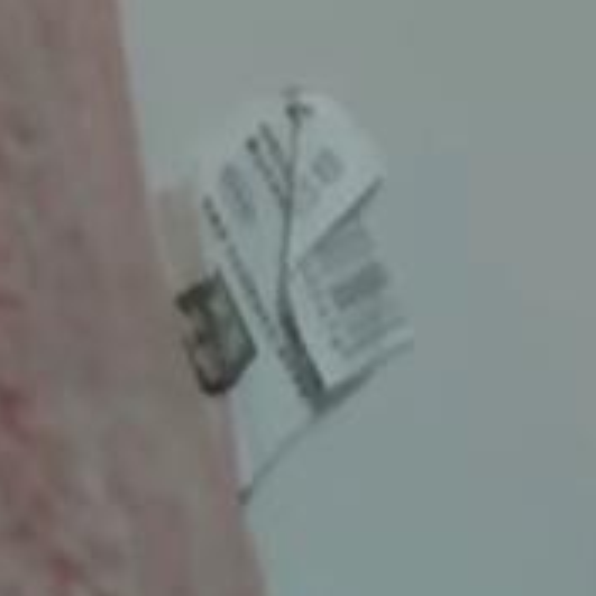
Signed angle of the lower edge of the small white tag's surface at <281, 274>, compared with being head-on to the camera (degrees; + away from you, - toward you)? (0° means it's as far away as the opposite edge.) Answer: 2
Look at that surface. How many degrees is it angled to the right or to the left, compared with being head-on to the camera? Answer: 22 degrees right
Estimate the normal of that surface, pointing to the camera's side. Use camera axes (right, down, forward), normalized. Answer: x=0.38, y=0.04, z=-0.93
